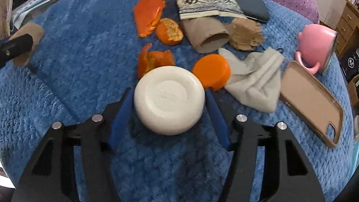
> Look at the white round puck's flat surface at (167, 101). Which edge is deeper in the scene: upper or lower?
The upper edge
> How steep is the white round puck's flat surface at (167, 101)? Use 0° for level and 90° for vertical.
7 degrees
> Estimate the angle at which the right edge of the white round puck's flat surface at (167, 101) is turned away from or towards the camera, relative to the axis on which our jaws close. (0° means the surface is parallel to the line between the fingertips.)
Away from the camera by 3 degrees
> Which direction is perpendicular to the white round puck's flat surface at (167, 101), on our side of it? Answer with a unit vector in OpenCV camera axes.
(0.12, -0.31, -0.94)
